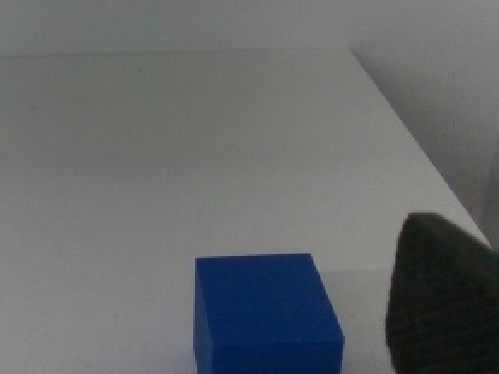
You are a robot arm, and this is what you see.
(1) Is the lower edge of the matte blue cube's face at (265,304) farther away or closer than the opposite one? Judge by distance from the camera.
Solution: Closer.
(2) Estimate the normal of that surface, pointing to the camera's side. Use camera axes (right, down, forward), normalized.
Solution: x=0.06, y=-0.84, z=-0.55
